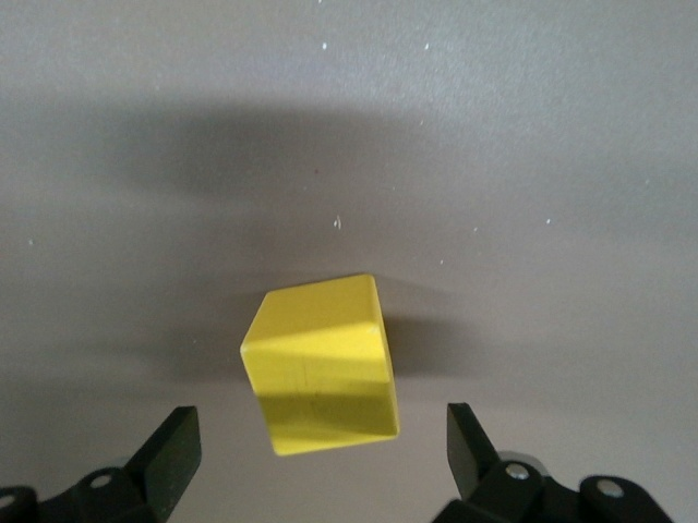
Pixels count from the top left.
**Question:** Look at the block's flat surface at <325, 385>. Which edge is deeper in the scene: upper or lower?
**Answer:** Lower.

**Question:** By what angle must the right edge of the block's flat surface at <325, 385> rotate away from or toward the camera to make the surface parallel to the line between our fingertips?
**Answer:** Turn it 3 degrees away from the camera.

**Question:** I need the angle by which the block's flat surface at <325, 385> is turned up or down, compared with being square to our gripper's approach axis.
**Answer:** 12 degrees down.

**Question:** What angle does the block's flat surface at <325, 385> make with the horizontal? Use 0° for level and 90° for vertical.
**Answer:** 1 degree.

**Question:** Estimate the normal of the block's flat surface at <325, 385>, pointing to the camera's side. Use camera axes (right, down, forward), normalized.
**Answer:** (-0.05, 0.31, -0.95)

